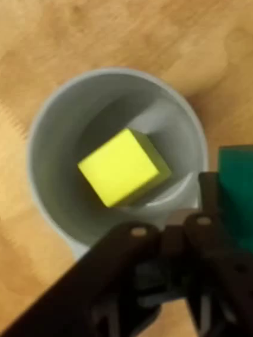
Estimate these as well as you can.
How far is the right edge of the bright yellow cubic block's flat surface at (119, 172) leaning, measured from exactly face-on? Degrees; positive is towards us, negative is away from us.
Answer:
15
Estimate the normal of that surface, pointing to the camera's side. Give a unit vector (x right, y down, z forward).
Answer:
[-0.25, 0.10, -0.96]
